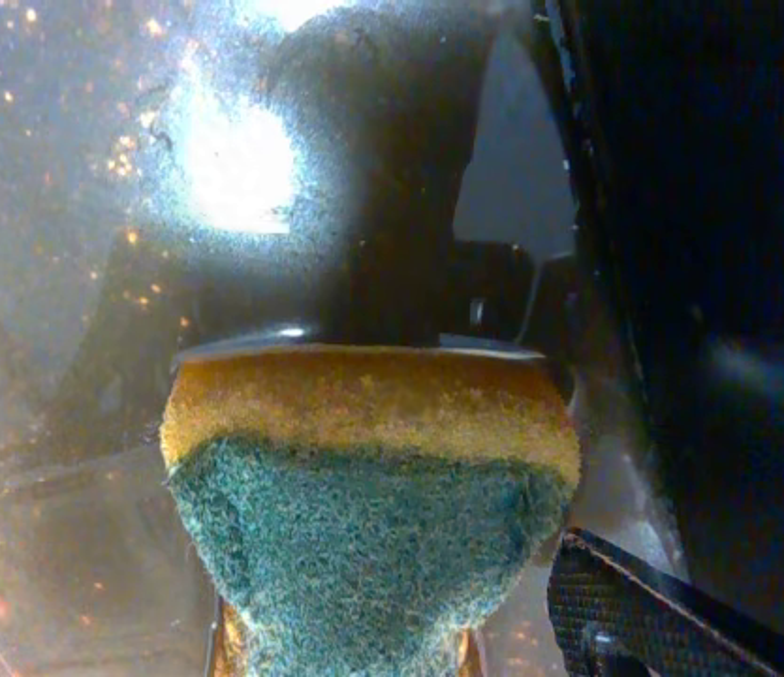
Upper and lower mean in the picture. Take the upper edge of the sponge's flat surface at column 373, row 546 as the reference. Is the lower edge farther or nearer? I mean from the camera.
farther

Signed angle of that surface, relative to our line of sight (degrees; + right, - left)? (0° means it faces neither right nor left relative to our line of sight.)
5

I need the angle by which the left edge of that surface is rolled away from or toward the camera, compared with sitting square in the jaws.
5 degrees away from the camera

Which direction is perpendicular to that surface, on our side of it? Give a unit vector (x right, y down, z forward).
[0.12, 0.34, -0.93]

